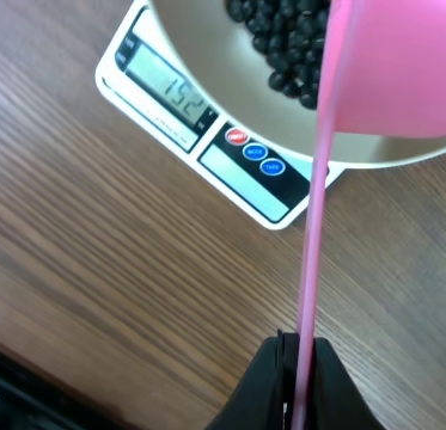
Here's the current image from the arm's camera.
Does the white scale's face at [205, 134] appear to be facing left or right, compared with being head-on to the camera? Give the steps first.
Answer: Normal (right, down, forward): [-0.27, 0.43, -0.86]
Result: left
